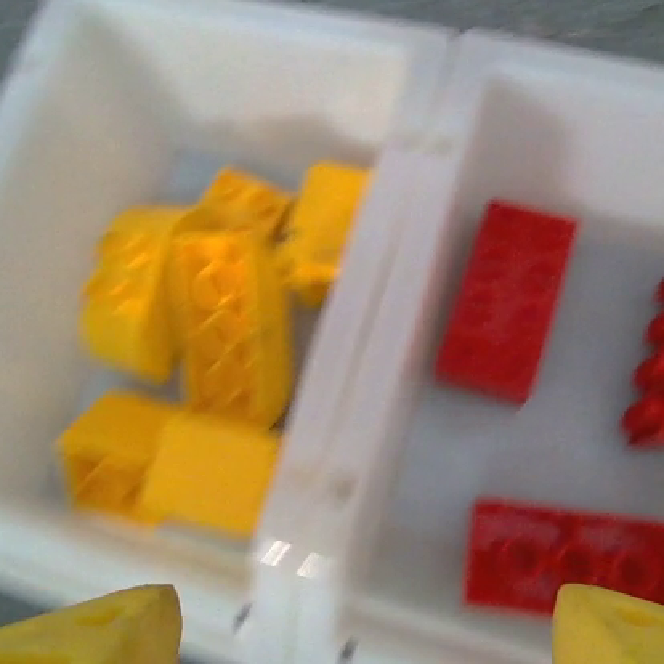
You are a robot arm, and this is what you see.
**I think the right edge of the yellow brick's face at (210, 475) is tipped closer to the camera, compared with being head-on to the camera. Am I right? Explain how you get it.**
Normal (right, down, forward): x=-0.15, y=-0.26, z=-0.96
Result: Yes.

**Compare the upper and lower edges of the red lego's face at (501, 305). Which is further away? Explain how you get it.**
Normal (right, down, forward): x=-0.16, y=-0.26, z=-0.95
Result: The upper edge.

